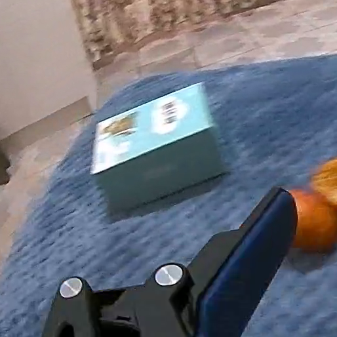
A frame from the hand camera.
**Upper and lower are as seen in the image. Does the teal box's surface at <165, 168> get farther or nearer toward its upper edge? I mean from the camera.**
nearer

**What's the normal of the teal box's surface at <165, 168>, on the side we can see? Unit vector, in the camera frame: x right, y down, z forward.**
[0.04, 0.58, -0.81]

